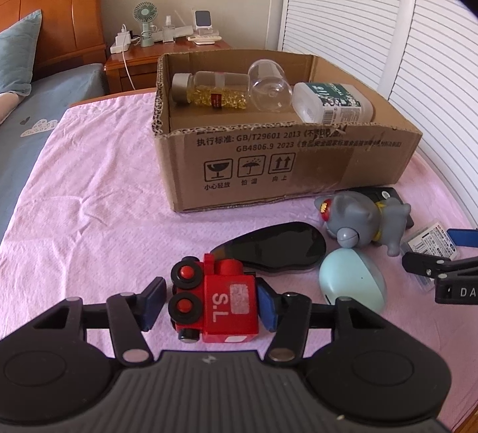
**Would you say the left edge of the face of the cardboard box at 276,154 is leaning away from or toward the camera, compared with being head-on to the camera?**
Toward the camera.

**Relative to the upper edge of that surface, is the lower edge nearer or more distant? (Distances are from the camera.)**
More distant.

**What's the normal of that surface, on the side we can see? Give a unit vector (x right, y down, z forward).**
[0.24, 0.77, -0.59]

